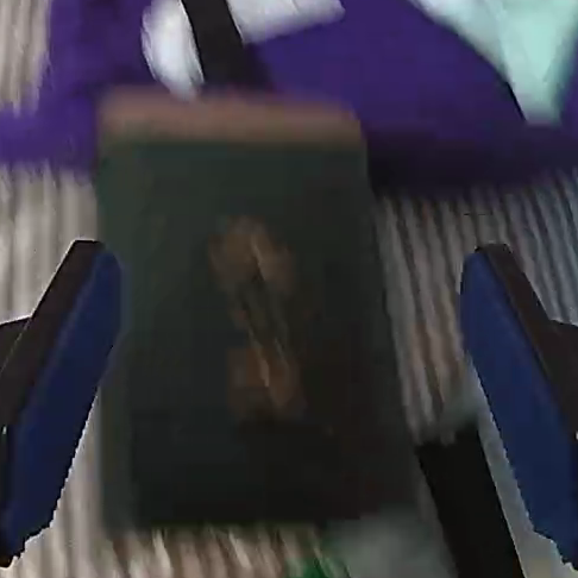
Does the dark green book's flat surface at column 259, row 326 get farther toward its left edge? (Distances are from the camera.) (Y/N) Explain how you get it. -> Normal (right, down, forward): [0.24, -0.31, -0.92]
Result: N
